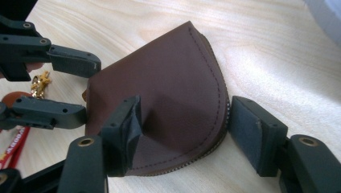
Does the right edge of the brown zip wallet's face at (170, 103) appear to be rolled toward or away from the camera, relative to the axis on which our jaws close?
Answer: Toward the camera
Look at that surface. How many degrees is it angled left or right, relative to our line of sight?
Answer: 28° left
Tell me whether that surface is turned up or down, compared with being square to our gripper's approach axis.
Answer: Up
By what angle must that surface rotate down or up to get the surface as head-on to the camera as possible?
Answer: Turn it 13° down
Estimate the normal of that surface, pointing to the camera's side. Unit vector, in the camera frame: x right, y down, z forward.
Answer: x=-0.45, y=-0.24, z=-0.86
